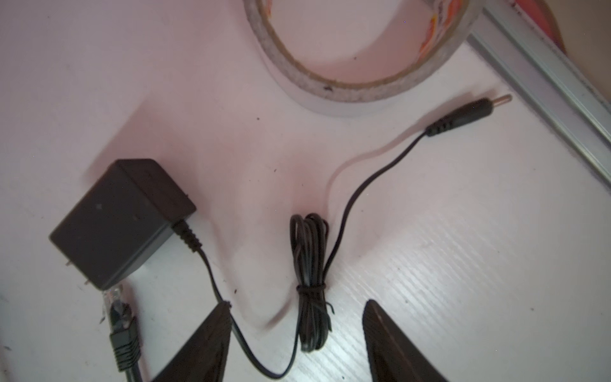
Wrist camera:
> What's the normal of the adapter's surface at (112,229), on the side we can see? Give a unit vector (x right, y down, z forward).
[-0.01, 0.14, -0.99]
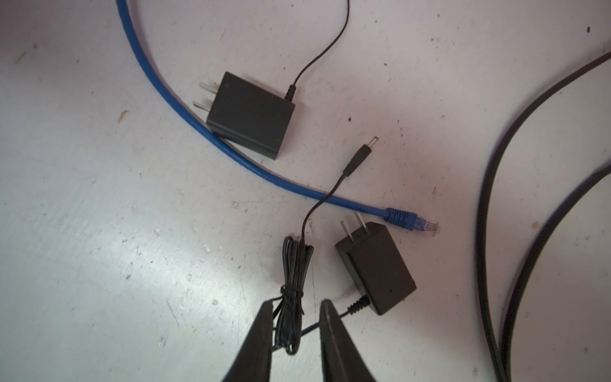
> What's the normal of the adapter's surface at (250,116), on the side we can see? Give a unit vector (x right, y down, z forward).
[0.21, 0.00, -0.98]
